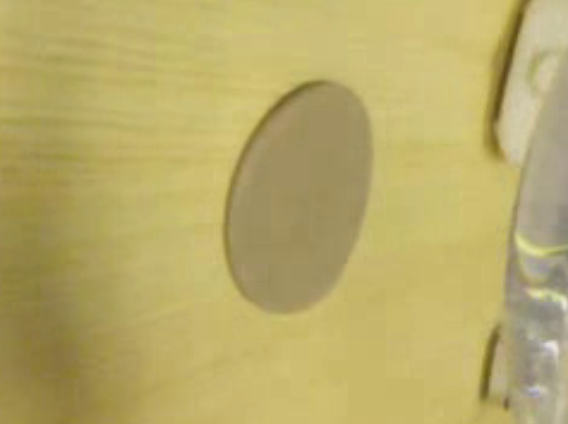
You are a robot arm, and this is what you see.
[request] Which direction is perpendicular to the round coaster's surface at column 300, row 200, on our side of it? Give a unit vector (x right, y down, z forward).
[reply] x=0.77, y=0.24, z=-0.59
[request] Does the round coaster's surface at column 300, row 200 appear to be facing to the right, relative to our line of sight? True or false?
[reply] True
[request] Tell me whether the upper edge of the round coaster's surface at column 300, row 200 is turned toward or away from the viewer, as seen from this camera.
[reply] Toward
